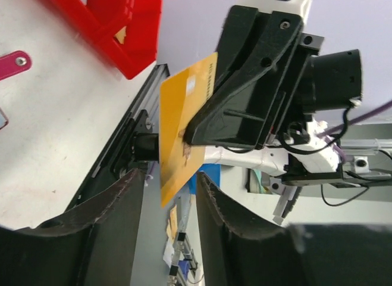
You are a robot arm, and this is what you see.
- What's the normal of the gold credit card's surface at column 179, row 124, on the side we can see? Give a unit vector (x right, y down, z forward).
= [0.84, 0.36, -0.40]
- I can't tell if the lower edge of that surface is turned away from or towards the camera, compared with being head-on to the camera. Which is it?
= away
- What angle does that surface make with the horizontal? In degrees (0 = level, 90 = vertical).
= 24°
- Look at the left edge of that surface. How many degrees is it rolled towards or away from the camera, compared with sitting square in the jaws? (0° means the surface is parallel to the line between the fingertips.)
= towards by 55°
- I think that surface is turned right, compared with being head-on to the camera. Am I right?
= yes
